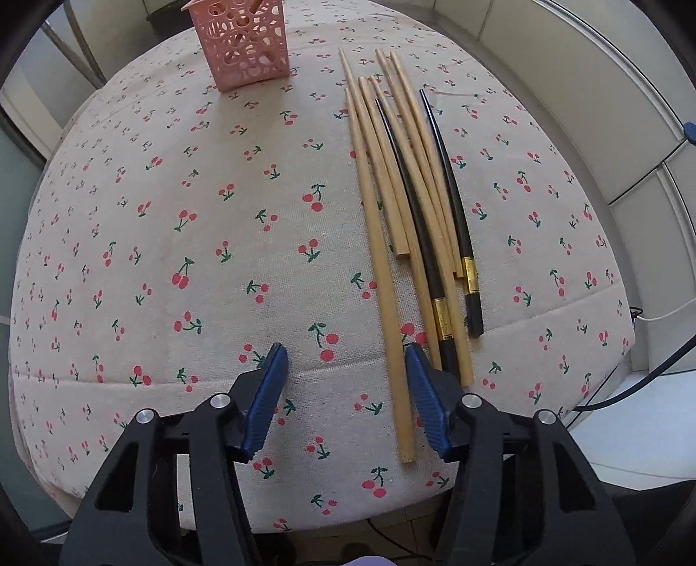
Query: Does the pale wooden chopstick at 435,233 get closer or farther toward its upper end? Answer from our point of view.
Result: farther
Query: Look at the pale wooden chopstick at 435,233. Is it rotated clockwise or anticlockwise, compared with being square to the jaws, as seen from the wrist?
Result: anticlockwise
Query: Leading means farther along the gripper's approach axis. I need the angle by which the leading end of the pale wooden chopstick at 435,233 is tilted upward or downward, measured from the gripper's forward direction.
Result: up by 58°
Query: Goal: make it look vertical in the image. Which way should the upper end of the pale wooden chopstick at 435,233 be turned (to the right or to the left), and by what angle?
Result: turn it right by 17°
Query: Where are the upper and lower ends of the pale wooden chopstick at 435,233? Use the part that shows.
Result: 379,88 and 468,386
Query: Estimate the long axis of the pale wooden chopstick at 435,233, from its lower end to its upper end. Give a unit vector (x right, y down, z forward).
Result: (-0.15, -0.95, 0.29)
